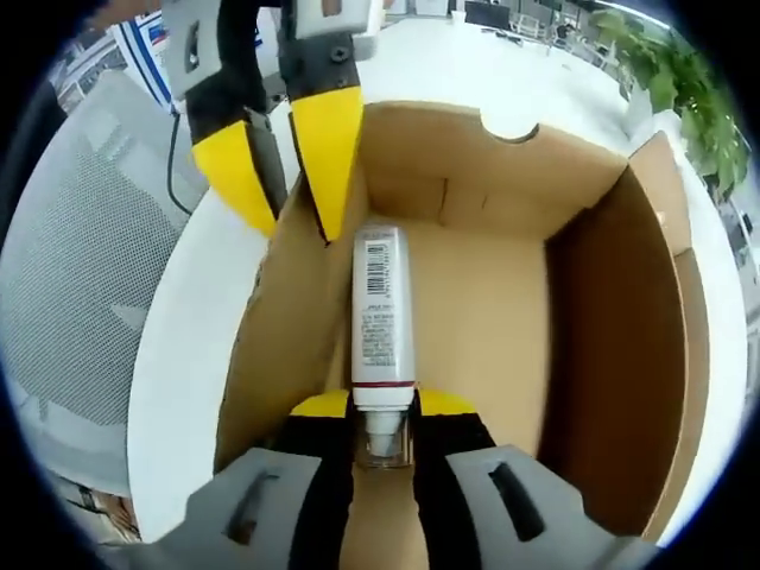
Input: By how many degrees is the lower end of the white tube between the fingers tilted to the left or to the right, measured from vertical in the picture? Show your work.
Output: Ends: lower (383,456); upper (381,226)
Result: right by 1°
